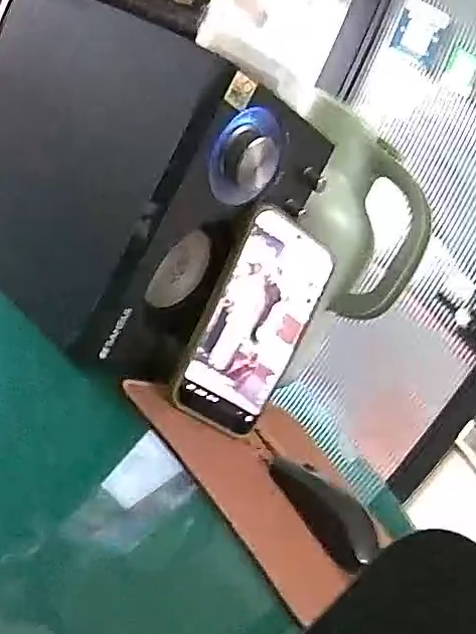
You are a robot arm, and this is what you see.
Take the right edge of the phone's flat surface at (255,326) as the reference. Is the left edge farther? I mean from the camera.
No
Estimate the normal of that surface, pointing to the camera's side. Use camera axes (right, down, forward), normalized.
x=0.48, y=0.30, z=-0.82
